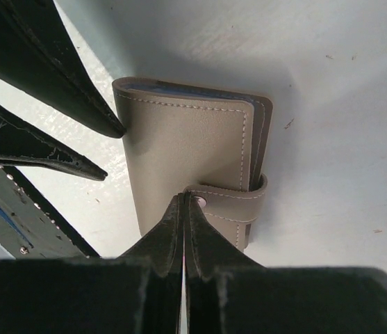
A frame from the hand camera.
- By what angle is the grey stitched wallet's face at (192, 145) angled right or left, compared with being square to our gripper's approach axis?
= left by 24°
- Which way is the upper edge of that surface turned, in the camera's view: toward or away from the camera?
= toward the camera
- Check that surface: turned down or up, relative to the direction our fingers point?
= up
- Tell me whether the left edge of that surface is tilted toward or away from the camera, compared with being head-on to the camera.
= away from the camera
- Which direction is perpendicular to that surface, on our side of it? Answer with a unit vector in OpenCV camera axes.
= x=-0.38, y=0.55, z=-0.74
